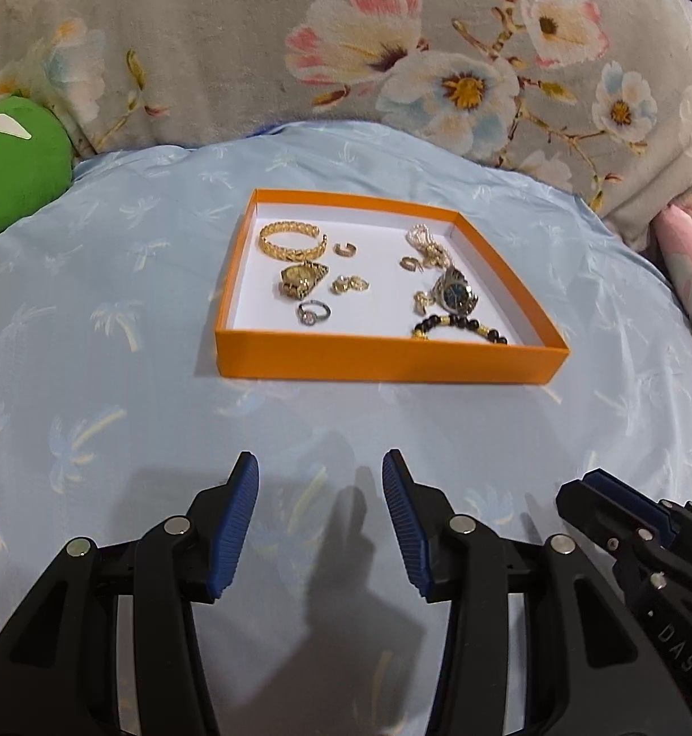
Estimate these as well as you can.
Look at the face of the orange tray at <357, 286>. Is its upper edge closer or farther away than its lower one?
Farther away
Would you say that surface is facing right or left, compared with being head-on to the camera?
Right
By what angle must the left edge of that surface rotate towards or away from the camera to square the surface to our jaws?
Turn it away from the camera by 5 degrees
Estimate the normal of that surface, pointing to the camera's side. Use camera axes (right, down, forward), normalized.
x=0.17, y=-0.66, z=-0.73
